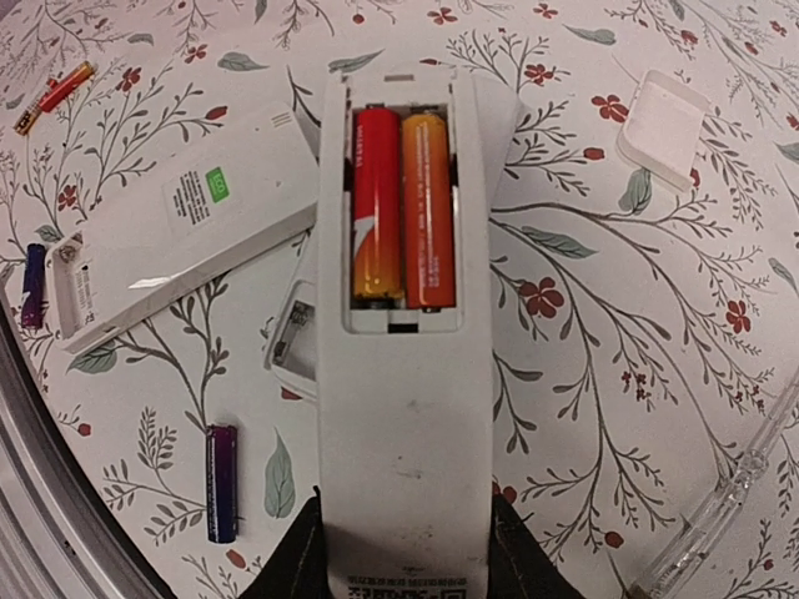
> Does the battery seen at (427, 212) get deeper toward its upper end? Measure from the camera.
Yes.
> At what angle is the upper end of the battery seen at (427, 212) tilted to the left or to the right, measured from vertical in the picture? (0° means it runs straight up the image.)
To the left by 3°.
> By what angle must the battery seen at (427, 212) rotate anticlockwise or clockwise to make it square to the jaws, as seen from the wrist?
Turn it clockwise by 1°.
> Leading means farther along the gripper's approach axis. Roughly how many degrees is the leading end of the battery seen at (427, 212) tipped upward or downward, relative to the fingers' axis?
Upward by 58°.
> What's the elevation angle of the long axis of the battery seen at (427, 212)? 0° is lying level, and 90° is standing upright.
7°.
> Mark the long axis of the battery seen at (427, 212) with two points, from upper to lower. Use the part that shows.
(421, 114) and (431, 310)
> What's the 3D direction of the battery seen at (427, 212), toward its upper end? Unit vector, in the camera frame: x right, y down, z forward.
x=-0.03, y=-0.99, z=0.11
